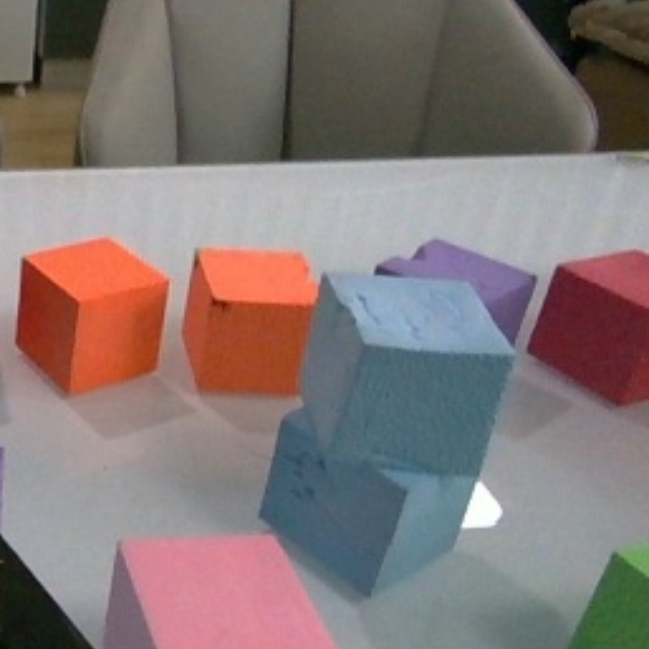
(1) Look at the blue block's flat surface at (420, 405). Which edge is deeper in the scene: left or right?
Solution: right
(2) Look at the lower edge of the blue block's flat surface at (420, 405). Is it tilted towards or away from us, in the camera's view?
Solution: away
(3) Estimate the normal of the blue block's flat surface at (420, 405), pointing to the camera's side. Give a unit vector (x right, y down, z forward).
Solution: x=0.18, y=0.51, z=-0.84
